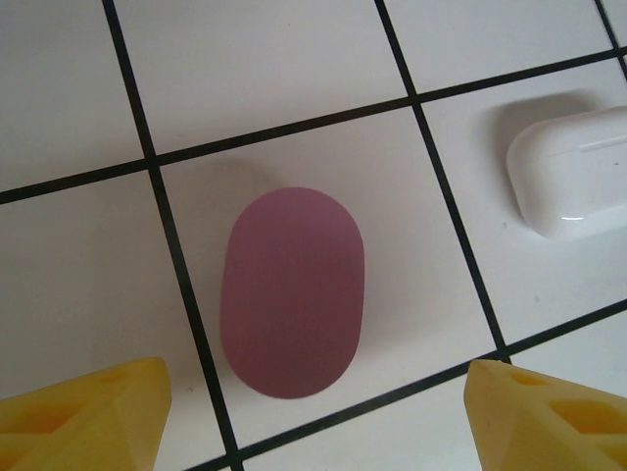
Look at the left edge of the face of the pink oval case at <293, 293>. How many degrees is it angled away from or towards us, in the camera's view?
7 degrees towards
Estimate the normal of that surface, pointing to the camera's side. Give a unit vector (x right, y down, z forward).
(0.17, -0.19, -0.97)
